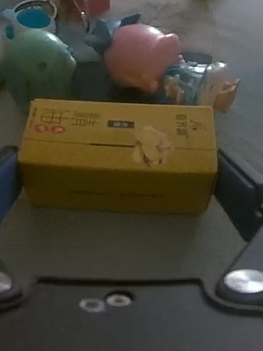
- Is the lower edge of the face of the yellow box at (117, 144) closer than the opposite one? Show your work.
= Normal (right, down, forward): (0.01, -0.54, -0.84)
Result: Yes
